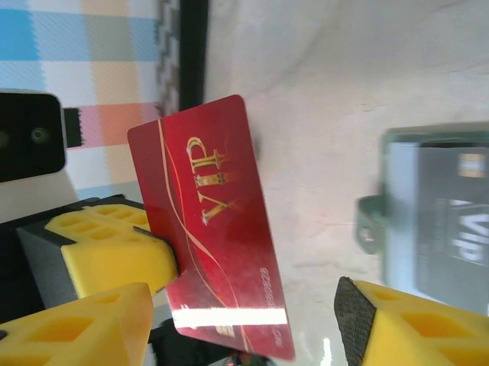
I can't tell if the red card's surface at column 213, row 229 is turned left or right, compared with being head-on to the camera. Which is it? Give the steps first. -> Normal (right, down, forward): [-0.54, 0.23, -0.81]
Result: left
